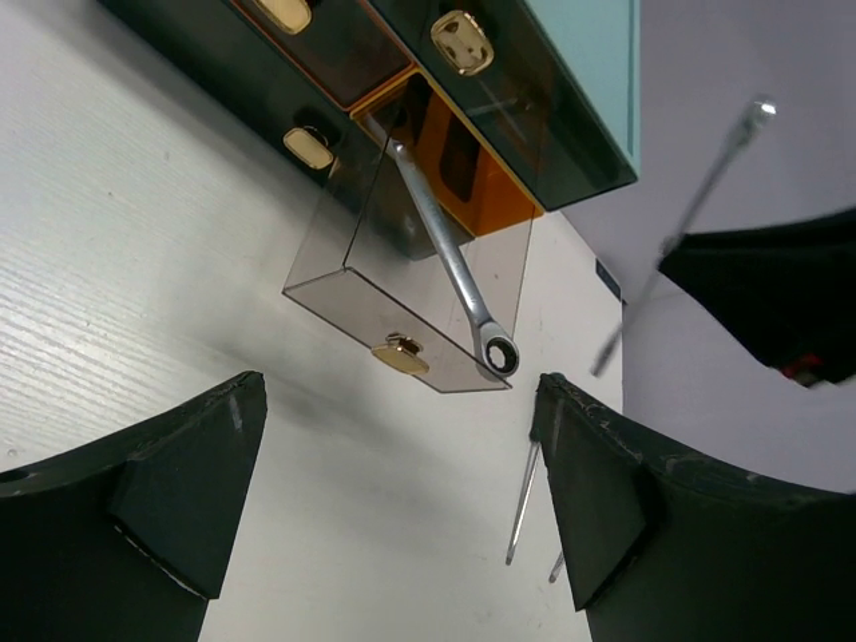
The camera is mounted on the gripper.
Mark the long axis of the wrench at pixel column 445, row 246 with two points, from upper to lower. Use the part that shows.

column 380, row 110 and column 507, row 376

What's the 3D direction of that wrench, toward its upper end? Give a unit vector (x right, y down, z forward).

(-0.41, -0.90, 0.16)

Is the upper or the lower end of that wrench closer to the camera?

Lower

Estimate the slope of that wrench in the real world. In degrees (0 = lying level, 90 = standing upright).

14°

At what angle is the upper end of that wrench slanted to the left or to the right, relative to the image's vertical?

Left by 26°

